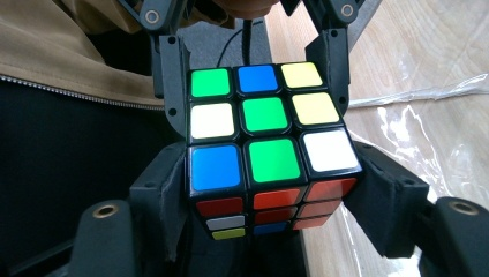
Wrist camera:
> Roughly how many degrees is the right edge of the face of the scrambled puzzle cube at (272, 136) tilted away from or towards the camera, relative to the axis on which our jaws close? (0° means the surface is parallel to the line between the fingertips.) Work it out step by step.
Normal (right, down, forward): (-0.01, -0.47, -0.88)
Line between the fingertips: (1.00, 0.01, 0.01)
Result: Towards by 1°.
